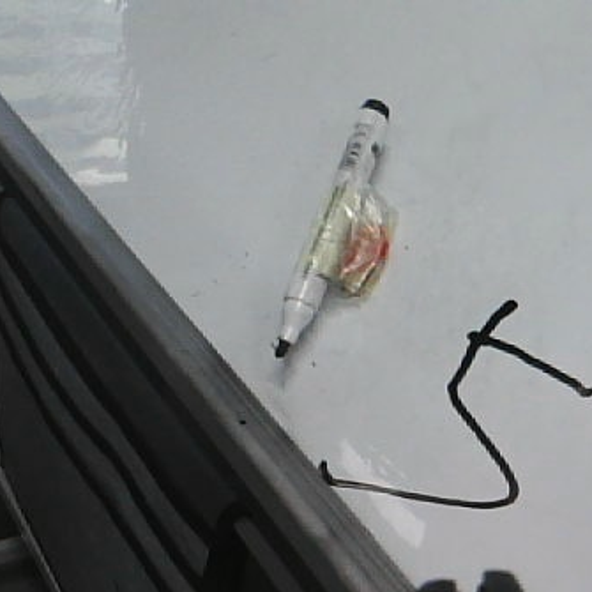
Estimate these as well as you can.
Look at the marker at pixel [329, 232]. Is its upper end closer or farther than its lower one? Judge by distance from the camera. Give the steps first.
Ends: upper [380, 101]; lower [280, 358]
Axis, lower to upper (right, down, forward): [0.35, -0.87, 0.34]
Result: Farther.

